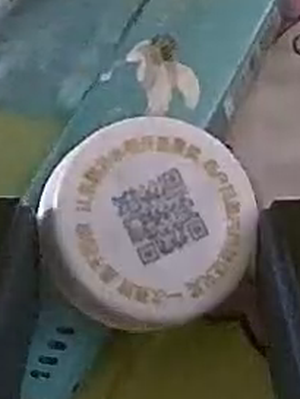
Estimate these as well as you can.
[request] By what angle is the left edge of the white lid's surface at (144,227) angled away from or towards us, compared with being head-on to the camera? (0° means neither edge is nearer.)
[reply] 11 degrees towards us
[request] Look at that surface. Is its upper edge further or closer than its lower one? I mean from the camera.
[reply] Further
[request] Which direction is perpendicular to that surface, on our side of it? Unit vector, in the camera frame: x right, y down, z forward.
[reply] x=0.20, y=-0.22, z=-0.96
